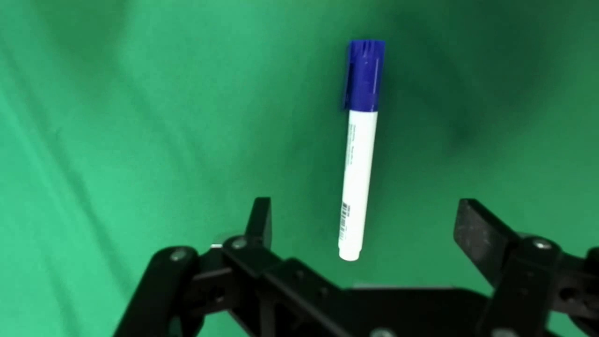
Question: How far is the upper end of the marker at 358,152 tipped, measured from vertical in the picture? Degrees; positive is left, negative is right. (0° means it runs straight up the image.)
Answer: -5

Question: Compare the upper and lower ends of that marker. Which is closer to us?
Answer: The upper end

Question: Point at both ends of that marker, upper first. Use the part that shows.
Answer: 368,40 and 349,261

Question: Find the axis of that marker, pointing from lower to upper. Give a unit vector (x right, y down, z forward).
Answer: [0.03, -0.95, -0.32]

